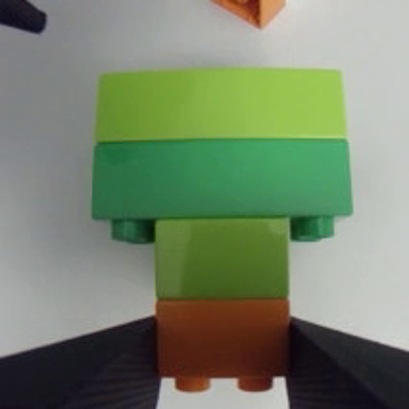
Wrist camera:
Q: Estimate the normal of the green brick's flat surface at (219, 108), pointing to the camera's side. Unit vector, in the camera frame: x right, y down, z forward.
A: x=-0.06, y=-0.14, z=-0.99
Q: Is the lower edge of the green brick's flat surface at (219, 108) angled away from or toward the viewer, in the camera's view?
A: Toward the viewer
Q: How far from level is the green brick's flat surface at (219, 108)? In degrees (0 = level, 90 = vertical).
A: 5 deg
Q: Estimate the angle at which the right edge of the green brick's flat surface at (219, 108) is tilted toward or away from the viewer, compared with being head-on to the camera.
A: Toward the viewer by 2 deg
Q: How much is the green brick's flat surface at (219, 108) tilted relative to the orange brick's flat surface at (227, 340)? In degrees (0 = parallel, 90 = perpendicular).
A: 5 deg
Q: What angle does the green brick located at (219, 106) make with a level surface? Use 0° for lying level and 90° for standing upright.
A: 3 deg
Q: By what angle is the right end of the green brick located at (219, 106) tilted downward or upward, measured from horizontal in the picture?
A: Upward by 2 deg
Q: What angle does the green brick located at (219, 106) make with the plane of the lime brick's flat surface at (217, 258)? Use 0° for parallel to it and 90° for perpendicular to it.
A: 1 deg
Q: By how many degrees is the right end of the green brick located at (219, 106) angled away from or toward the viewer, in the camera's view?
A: Toward the viewer by 1 deg
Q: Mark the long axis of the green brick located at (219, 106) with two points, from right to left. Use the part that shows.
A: (344, 104) and (95, 113)
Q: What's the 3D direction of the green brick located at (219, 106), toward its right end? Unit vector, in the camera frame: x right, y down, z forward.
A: x=1.00, y=-0.04, z=-0.06
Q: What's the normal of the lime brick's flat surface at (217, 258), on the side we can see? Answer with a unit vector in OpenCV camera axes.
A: x=-0.08, y=-0.12, z=-0.99
